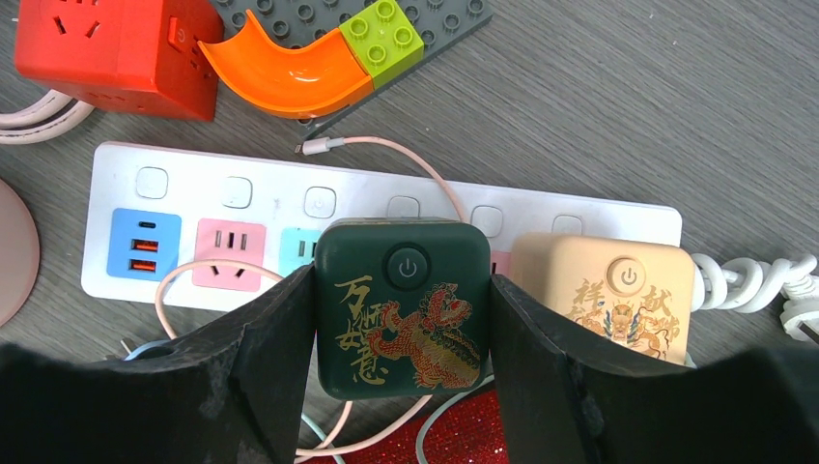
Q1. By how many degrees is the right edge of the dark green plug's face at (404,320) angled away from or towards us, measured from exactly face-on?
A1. Away by 8°

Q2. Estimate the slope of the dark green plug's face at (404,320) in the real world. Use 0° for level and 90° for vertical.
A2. 7°

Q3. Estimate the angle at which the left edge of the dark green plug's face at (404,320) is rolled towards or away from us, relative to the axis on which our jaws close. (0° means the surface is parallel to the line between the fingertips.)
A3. Towards by 8°

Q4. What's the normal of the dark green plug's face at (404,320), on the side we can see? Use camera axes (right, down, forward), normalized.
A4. x=0.14, y=0.03, z=-0.99

